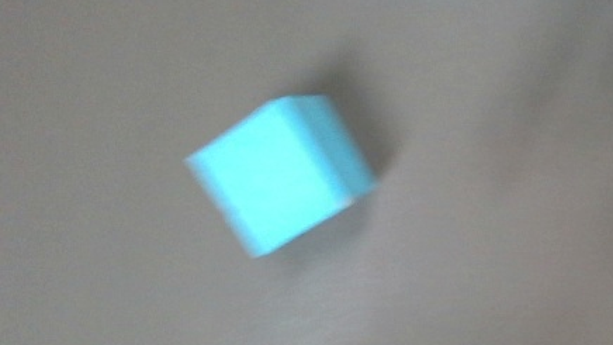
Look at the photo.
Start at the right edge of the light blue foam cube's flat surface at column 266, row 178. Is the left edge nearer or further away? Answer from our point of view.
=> Further away
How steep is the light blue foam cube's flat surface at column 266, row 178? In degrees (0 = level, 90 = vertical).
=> 1°
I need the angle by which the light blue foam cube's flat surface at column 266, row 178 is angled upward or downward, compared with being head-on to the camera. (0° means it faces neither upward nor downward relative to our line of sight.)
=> 11° down
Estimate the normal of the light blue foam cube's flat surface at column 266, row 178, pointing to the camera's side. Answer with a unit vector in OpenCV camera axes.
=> x=-0.32, y=0.16, z=-0.93
